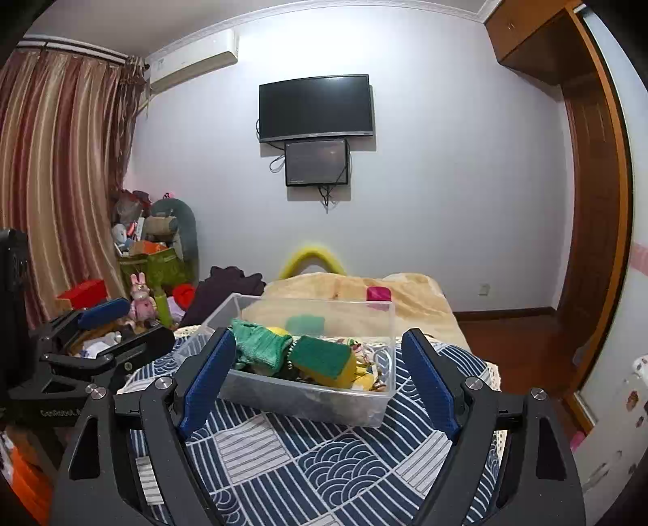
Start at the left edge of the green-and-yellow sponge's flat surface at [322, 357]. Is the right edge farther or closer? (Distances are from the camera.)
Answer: closer
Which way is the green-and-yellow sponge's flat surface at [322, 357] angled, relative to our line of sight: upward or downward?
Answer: up
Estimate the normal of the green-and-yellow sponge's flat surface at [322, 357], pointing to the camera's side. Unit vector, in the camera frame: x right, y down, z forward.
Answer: (-0.36, -0.74, -0.57)
